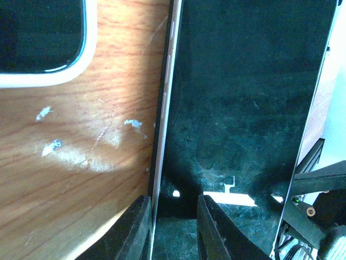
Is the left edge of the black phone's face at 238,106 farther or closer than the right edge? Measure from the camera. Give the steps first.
Normal (right, down, forward): (0.17, 0.25, -0.95)
Result: Closer
